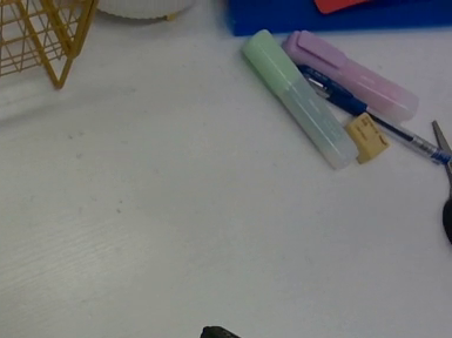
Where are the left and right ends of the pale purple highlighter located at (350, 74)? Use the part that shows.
(290, 35) and (413, 116)
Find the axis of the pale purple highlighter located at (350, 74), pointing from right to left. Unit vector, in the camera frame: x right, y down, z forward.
x=-0.81, y=-0.48, z=-0.34
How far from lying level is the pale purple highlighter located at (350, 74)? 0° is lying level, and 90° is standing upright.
4°
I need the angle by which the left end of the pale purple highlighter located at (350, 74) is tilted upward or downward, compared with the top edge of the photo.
33° upward
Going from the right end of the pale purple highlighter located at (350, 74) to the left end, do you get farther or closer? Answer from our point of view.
closer
